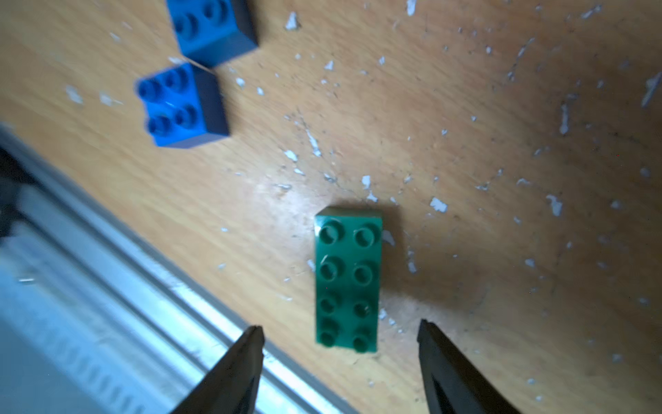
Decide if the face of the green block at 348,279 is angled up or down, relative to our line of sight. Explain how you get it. Normal (right, down, forward): x=-0.21, y=0.14, z=-0.97
Result: down
